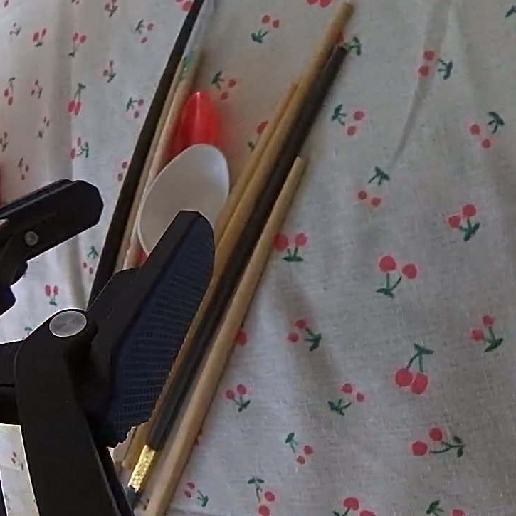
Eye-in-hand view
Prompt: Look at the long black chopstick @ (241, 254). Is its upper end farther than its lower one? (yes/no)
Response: no

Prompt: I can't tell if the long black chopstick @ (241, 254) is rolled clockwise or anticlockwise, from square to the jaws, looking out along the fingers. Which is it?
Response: clockwise

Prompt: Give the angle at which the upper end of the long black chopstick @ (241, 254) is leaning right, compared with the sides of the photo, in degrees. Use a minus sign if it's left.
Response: 25

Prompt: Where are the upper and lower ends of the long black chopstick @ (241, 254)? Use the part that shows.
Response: (341, 46) and (148, 459)

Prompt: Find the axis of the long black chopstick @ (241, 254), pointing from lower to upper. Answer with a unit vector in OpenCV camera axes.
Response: (0.42, -0.87, -0.27)

